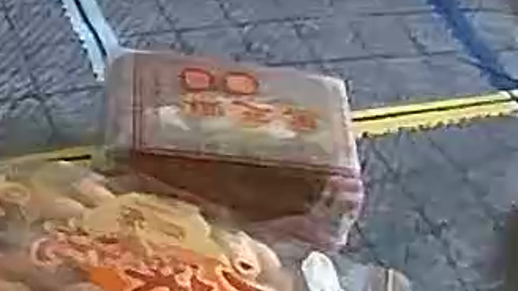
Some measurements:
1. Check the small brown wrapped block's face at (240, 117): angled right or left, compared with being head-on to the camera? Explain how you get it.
Normal (right, down, forward): (0.20, -0.71, -0.68)
Result: right
